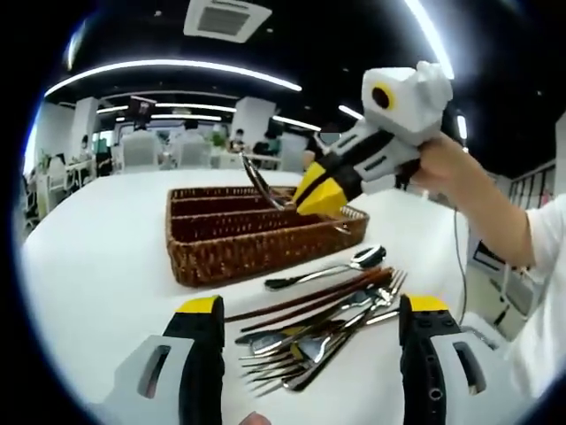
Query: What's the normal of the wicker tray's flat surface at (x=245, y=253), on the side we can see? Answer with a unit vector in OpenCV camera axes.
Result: [0.54, 0.26, -0.80]
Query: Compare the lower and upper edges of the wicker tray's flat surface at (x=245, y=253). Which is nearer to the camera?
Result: the upper edge
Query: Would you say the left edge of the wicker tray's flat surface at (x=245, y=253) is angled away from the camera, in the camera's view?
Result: nope
